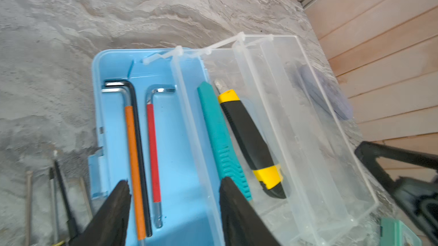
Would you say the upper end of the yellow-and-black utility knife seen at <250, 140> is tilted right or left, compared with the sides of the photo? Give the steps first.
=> Ends: upper <226, 91>; lower <279, 200>
Result: Left
